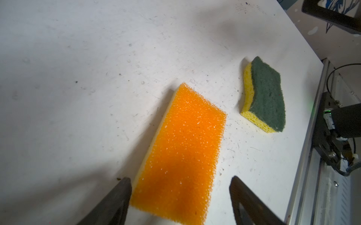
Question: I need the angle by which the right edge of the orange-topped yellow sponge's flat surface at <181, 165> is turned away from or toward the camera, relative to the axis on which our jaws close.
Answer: 23 deg away

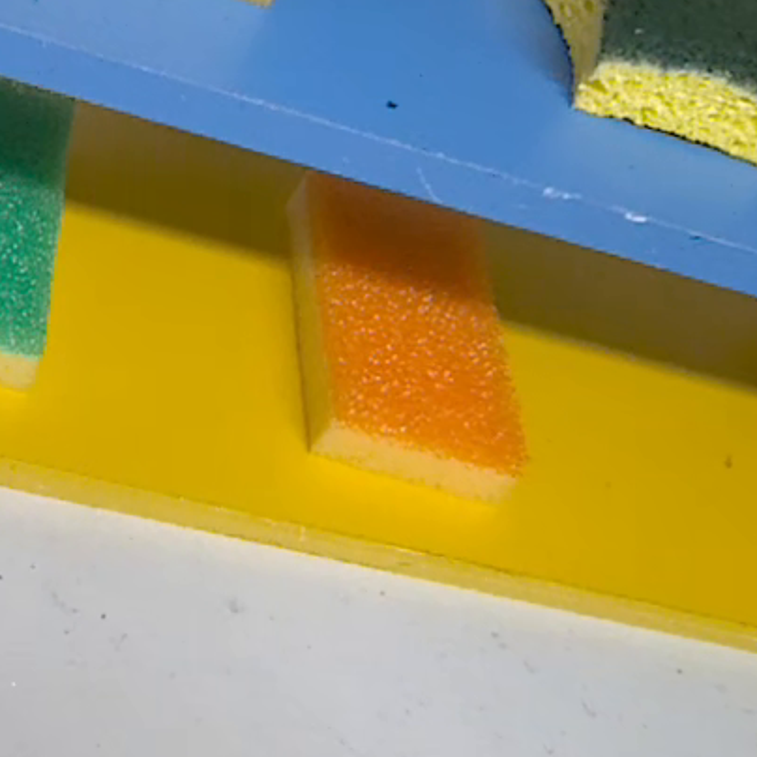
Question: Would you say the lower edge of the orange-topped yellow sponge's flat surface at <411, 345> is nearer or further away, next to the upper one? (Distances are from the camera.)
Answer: Nearer

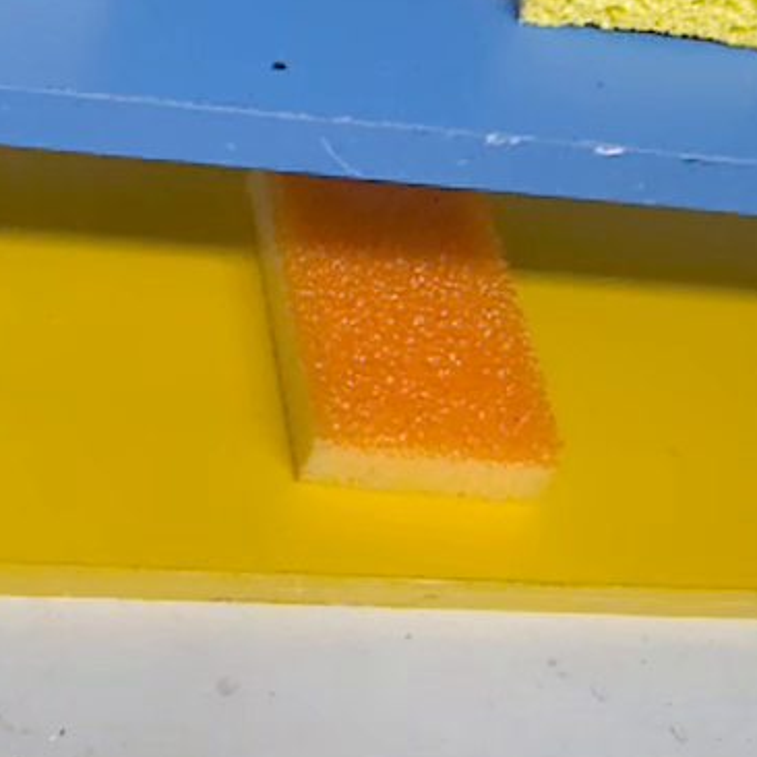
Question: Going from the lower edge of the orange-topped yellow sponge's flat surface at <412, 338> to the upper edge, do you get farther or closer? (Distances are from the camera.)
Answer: Farther

